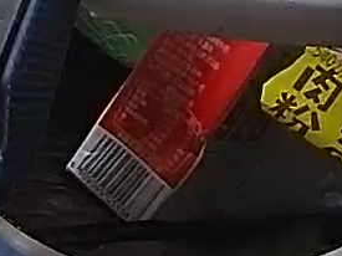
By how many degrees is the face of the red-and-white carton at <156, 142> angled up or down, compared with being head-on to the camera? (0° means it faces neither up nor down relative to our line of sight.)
10 deg up
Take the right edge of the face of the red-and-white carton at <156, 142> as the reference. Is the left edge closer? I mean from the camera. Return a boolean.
false
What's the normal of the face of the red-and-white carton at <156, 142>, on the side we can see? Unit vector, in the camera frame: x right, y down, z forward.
x=-0.38, y=-0.17, z=-0.91
